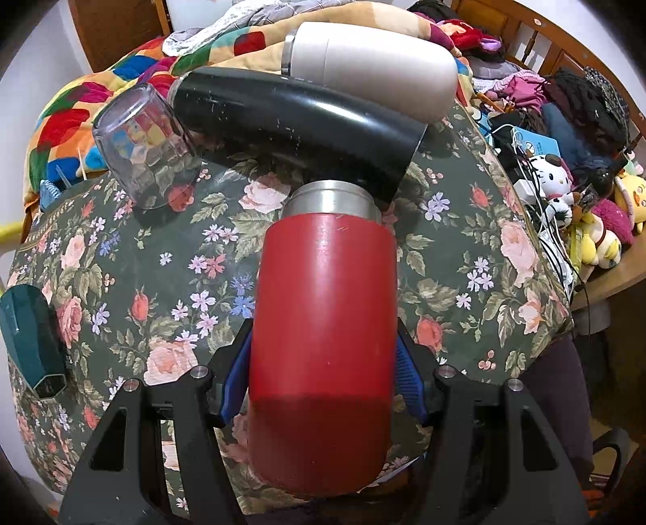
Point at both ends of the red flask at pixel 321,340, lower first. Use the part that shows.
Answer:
311,495 and 330,180
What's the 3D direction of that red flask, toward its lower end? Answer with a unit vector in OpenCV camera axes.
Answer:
[-0.06, 0.95, -0.30]
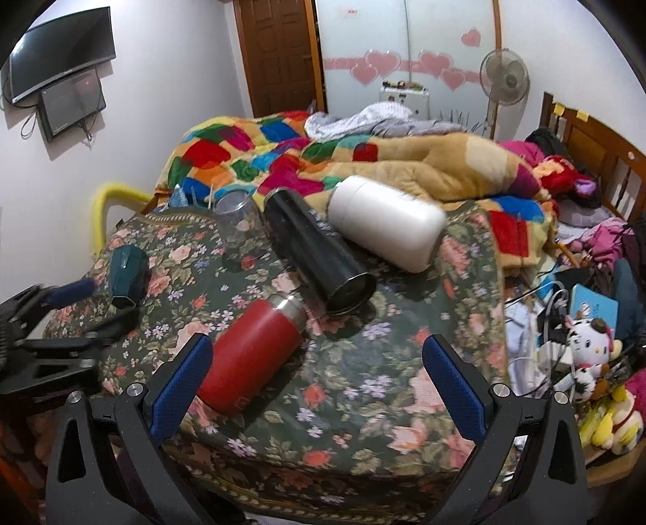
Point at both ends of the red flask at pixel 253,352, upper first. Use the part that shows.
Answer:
297,295 and 210,407
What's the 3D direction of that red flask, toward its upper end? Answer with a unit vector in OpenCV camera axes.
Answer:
[0.53, -0.69, 0.49]
